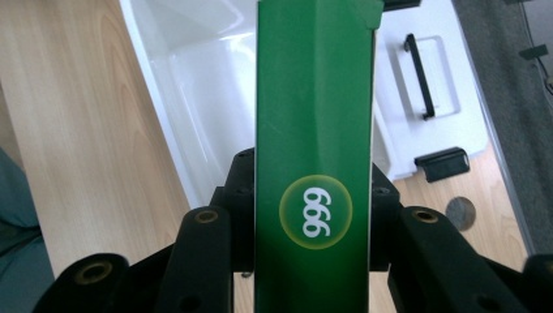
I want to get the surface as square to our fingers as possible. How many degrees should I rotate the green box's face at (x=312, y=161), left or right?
Turn it right by 3°
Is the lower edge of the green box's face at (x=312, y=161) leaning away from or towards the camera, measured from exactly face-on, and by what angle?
Away by 4°
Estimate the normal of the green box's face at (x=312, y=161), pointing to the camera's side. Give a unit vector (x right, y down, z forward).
[-0.05, 0.05, -1.00]
